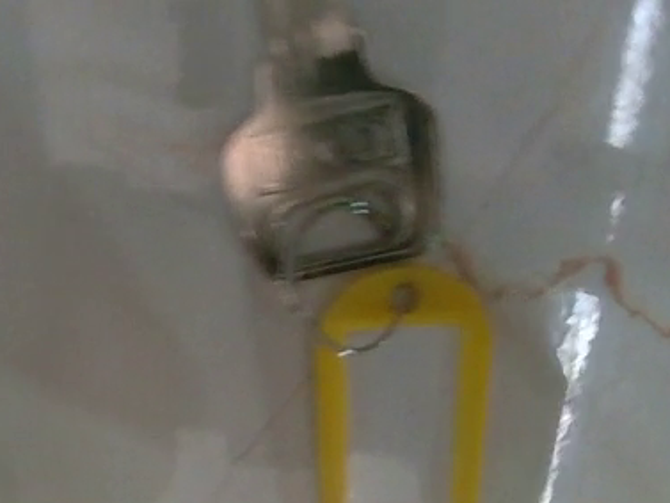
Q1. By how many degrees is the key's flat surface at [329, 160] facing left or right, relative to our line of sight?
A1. 0°.

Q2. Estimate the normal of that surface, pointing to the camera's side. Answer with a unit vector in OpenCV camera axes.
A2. x=0.01, y=0.17, z=-0.99

